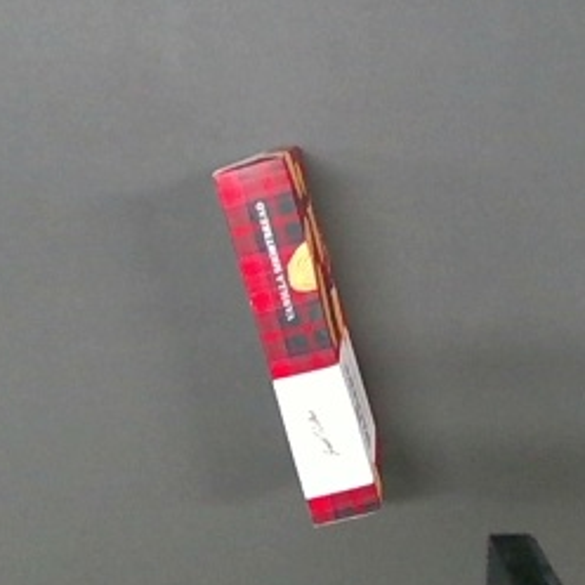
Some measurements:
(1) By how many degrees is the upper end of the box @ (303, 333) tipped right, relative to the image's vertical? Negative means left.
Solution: -15
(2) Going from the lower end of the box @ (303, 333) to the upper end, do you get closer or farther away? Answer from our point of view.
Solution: closer
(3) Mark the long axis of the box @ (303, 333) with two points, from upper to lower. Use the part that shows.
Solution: (255, 156) and (353, 517)
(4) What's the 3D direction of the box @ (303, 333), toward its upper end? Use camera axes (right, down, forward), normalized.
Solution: (-0.26, -0.96, -0.14)
